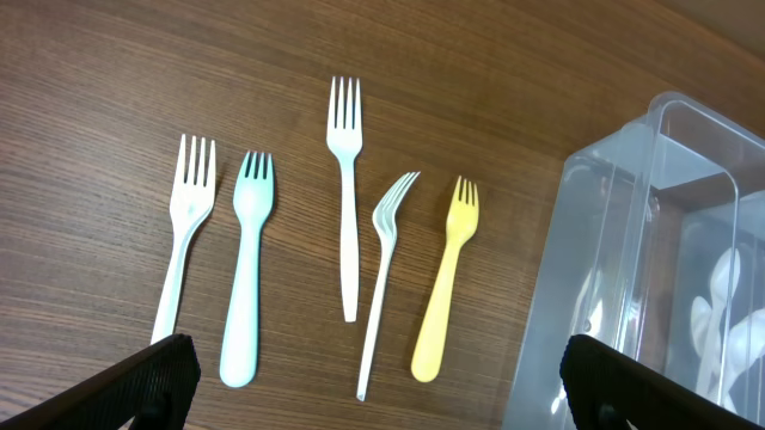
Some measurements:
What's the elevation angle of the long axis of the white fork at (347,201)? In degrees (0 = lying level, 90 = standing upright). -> 1 degree
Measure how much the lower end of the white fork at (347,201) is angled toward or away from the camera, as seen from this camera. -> toward by 14 degrees
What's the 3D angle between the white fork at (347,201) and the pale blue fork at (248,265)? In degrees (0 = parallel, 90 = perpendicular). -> 6 degrees
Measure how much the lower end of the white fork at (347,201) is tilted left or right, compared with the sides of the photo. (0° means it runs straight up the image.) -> right by 2 degrees
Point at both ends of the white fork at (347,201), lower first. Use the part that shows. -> (351,321) and (343,78)
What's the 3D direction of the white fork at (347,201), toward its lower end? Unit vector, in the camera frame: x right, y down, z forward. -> x=0.05, y=0.98, z=-0.19
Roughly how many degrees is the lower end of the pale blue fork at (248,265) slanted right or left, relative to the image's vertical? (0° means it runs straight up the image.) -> left by 6 degrees
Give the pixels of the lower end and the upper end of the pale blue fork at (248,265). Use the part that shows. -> (236,387) and (259,152)
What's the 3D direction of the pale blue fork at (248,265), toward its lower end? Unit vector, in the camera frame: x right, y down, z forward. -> x=-0.05, y=0.99, z=-0.15
